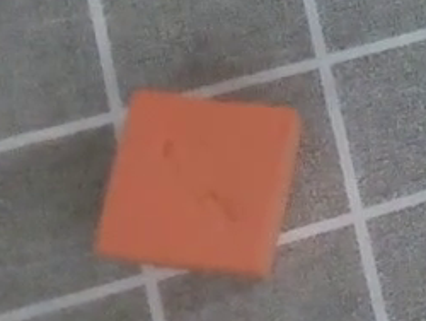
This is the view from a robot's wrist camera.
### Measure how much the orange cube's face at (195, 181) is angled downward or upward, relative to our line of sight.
10 degrees up

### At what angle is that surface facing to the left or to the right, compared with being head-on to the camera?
2 degrees left

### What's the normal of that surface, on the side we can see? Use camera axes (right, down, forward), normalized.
x=-0.03, y=-0.18, z=-0.98

